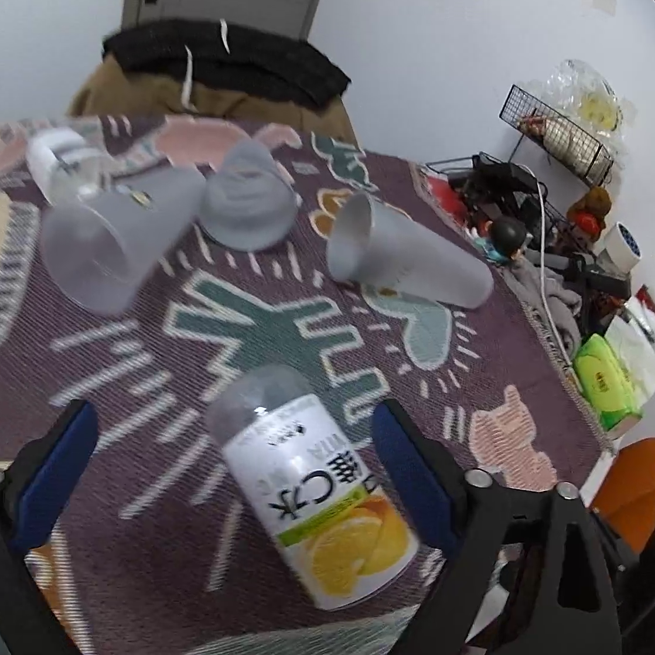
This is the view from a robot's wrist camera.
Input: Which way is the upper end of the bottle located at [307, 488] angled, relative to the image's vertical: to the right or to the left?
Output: left
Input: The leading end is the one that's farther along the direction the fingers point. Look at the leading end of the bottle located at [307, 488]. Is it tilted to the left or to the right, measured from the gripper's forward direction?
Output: left
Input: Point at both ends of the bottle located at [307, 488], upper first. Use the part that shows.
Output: [238, 379] and [377, 592]
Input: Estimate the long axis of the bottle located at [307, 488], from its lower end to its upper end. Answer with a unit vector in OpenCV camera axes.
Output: [-0.59, -0.74, 0.32]
